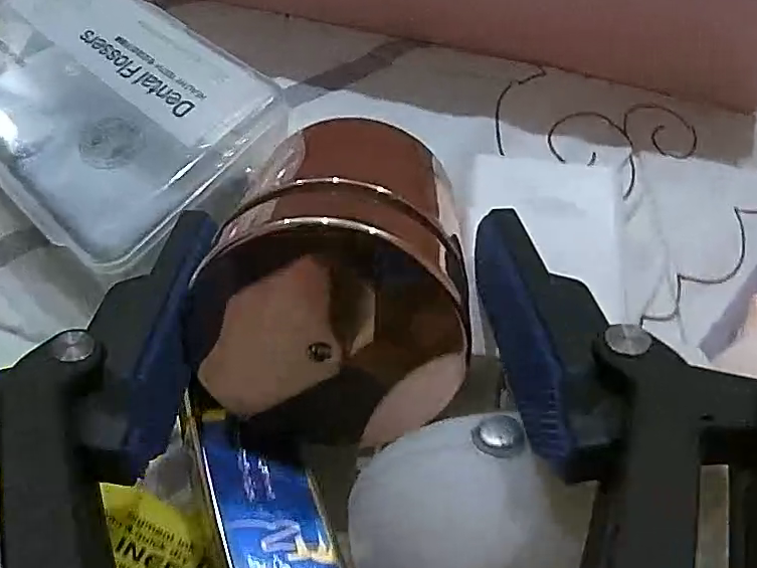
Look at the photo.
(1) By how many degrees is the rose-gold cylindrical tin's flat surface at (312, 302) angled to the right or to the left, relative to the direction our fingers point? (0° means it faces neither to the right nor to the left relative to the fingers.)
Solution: 3 degrees left
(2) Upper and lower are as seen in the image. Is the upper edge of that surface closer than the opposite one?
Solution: Yep
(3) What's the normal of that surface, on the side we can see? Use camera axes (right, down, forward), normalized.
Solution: x=0.01, y=0.43, z=-0.90
